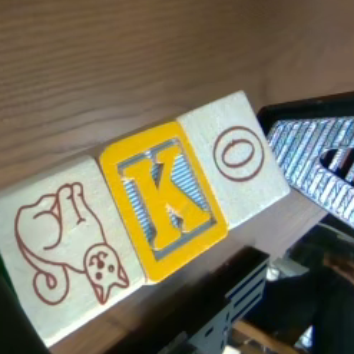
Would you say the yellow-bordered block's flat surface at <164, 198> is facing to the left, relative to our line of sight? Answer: No
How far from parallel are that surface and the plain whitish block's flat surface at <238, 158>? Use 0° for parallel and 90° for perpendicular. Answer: 3 degrees
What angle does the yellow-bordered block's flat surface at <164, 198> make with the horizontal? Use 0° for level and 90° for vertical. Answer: 33 degrees
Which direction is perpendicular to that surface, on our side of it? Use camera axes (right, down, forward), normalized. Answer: x=0.67, y=-0.10, z=-0.74
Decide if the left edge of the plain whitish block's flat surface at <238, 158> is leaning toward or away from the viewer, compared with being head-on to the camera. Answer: Toward the viewer
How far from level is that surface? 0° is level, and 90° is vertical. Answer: 36 degrees
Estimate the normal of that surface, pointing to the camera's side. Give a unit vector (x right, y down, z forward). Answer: x=0.63, y=-0.13, z=-0.77
